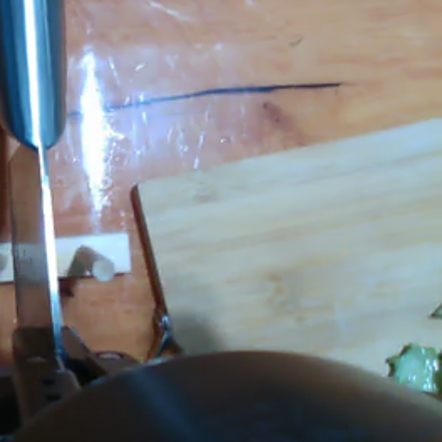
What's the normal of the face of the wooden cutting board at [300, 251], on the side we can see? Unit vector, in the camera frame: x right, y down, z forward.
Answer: (0.22, -0.03, -0.98)
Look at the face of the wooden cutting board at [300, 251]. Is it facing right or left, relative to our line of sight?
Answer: right
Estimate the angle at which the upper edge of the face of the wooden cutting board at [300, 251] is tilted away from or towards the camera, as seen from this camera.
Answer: 0 degrees
